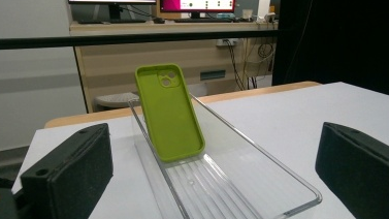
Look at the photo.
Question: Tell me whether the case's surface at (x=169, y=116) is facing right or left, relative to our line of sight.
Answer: right

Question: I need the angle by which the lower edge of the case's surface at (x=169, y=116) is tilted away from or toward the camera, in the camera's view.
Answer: toward the camera by 22°

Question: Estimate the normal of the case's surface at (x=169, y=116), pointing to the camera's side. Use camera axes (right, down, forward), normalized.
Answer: x=0.26, y=-0.40, z=-0.88

